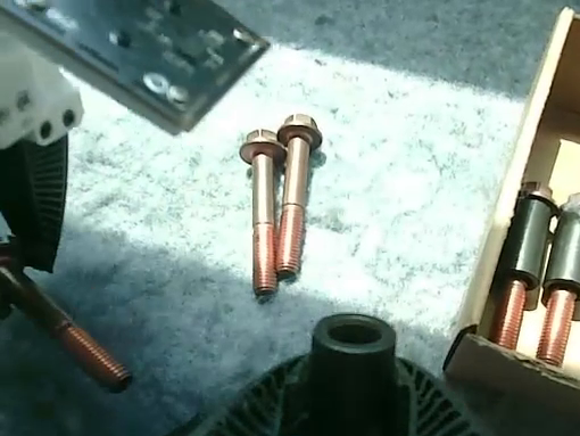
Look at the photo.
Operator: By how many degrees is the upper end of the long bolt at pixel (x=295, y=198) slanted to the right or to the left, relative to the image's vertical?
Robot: 6° right
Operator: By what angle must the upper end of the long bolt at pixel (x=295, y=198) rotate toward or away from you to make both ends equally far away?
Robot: turn it 30° toward me
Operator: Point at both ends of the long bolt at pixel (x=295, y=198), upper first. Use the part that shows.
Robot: (x=303, y=114) and (x=287, y=278)
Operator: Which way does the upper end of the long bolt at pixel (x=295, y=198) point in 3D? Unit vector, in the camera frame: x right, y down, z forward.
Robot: x=0.10, y=-0.88, z=0.46
